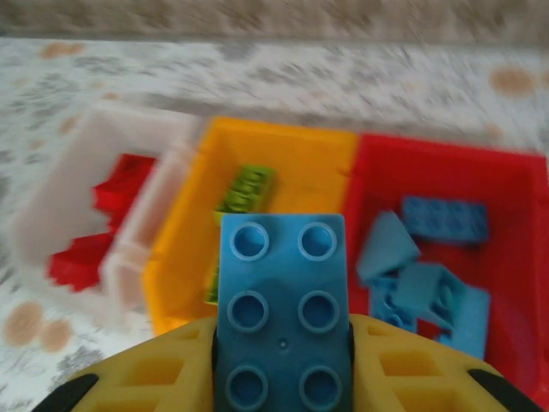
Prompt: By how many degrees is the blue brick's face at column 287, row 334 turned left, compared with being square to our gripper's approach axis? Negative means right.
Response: 0

